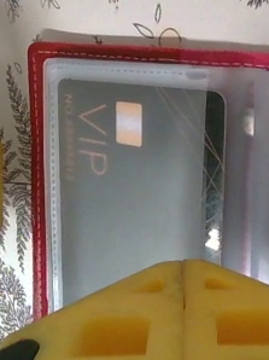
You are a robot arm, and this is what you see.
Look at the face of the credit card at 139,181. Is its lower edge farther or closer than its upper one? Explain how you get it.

Normal (right, down, forward): x=-0.65, y=0.22, z=-0.73
Result: farther

